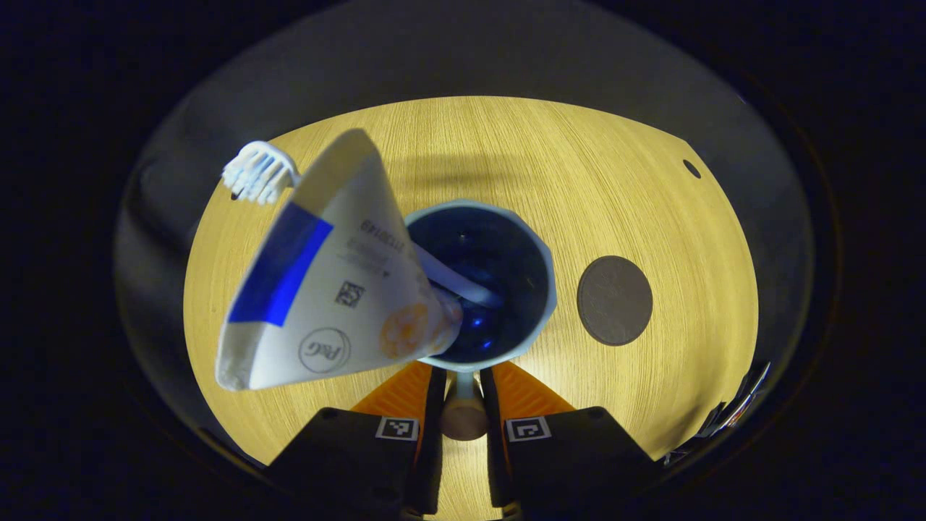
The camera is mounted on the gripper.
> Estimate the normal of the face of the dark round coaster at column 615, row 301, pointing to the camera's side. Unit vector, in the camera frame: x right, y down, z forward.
(-0.04, -0.26, -0.96)
